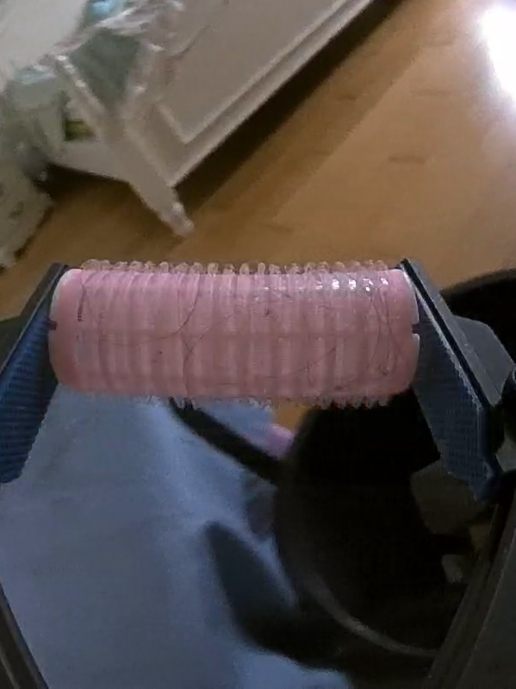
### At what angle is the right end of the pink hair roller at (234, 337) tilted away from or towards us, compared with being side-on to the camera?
Towards by 5 deg.

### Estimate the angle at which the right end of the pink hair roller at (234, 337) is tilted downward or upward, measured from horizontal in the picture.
Up by 2 deg.

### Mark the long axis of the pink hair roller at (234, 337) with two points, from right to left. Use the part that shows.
(417, 323) and (49, 336)

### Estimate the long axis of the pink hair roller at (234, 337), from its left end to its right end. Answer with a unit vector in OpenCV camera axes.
(1.00, -0.04, -0.04)

